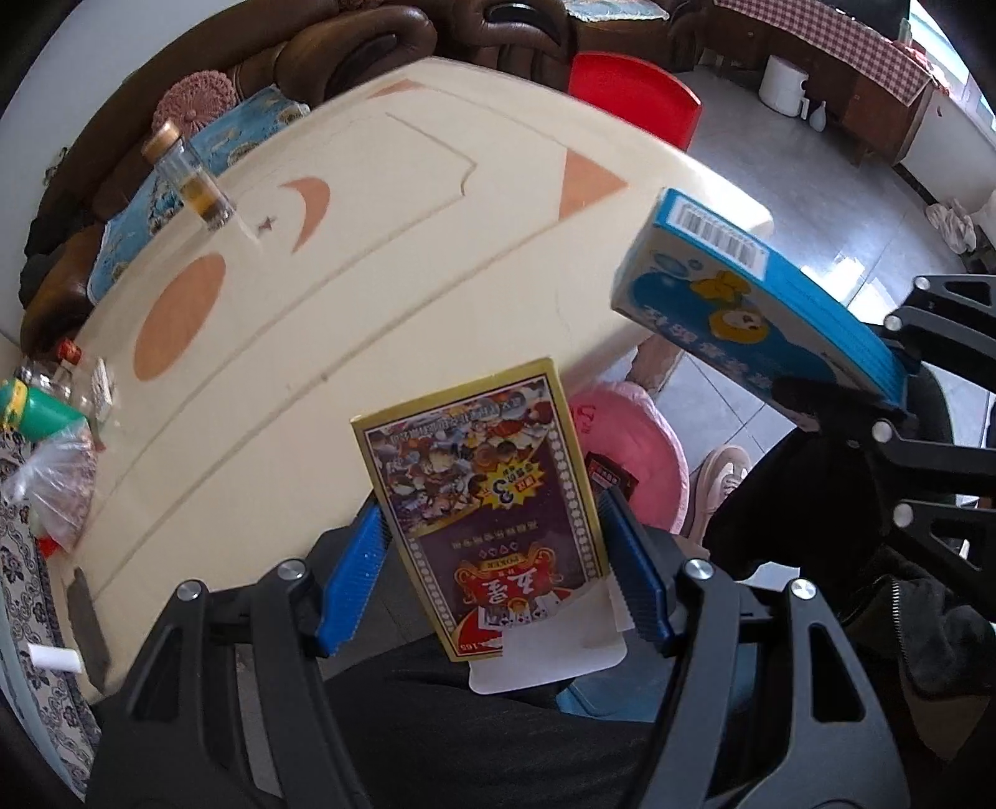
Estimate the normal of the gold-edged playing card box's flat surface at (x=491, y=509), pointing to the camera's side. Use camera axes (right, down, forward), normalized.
[-0.04, 0.06, -1.00]
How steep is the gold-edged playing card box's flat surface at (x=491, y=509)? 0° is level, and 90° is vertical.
25 degrees
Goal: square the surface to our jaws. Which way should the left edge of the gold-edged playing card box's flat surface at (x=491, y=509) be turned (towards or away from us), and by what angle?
Turn it 3 degrees towards us
